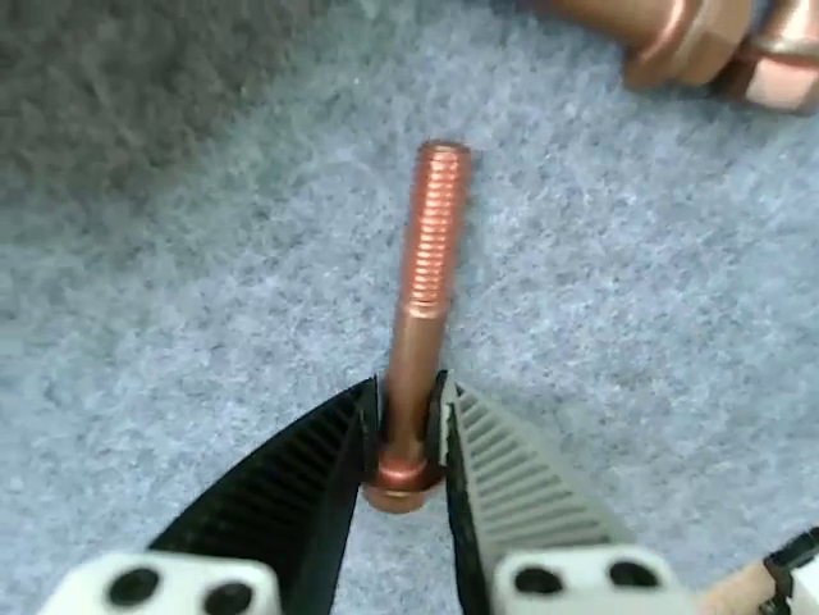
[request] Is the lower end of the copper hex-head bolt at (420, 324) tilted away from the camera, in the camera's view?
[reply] Yes.
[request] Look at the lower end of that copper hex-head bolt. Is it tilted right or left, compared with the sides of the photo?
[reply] Left.
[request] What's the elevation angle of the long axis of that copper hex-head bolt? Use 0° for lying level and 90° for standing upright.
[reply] 0 deg.
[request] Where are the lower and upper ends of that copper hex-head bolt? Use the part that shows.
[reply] (392, 512) and (447, 141)
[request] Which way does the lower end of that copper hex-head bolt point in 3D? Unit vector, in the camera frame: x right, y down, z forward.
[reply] x=-0.12, y=0.86, z=0.50
